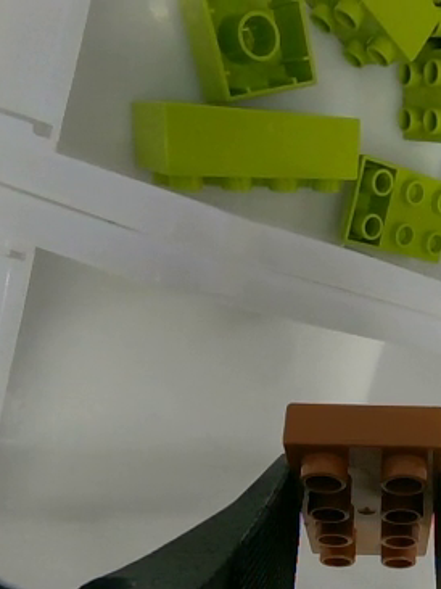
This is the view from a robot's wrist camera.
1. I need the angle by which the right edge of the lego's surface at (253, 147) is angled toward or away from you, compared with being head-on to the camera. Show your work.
Normal (right, down, forward): x=0.36, y=0.12, z=-0.93
Result: 24° away.
